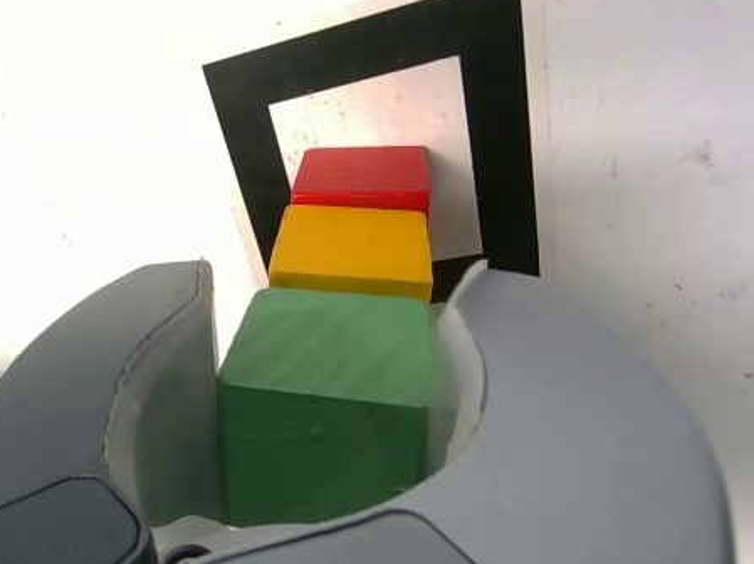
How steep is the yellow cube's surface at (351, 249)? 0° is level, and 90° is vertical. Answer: 87 degrees
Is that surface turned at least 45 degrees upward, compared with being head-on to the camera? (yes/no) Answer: yes
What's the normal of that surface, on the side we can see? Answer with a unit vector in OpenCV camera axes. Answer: (0.06, -0.83, -0.55)
